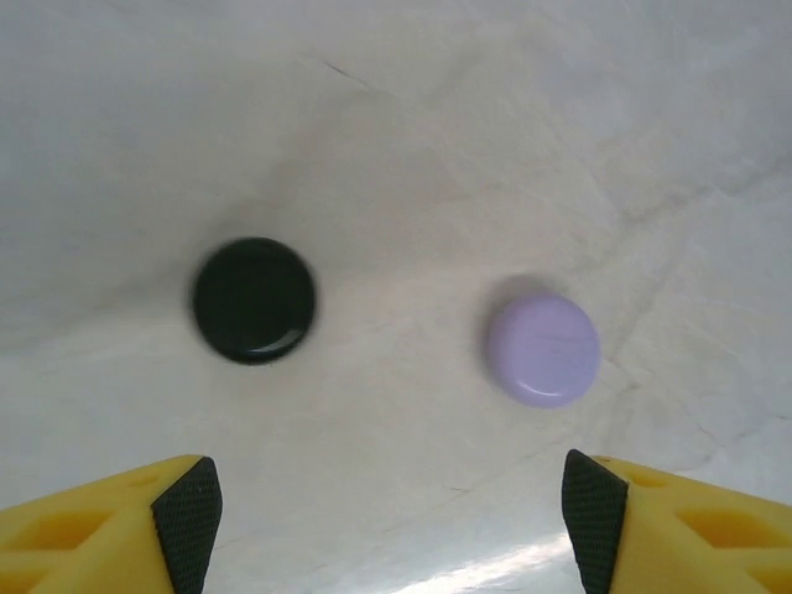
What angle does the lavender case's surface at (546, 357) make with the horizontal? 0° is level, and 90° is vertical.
1°.
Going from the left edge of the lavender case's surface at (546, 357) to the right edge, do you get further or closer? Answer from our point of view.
Further.
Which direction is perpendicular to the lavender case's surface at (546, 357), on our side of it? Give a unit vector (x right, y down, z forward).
[0.20, -0.08, -0.98]
